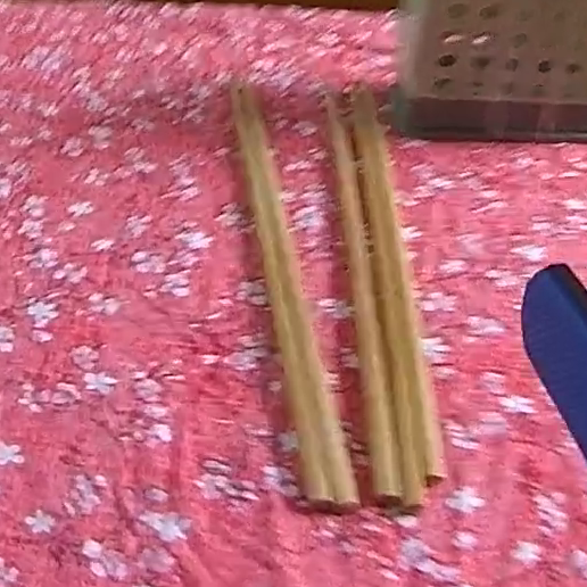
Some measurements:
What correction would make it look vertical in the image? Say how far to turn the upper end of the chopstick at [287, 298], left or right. Turn it 12° right
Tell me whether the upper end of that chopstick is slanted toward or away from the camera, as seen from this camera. Away from the camera
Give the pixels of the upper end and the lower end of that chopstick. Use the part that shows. [240, 82] and [334, 511]
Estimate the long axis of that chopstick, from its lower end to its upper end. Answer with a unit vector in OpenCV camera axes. x=-0.16, y=-0.71, z=0.69
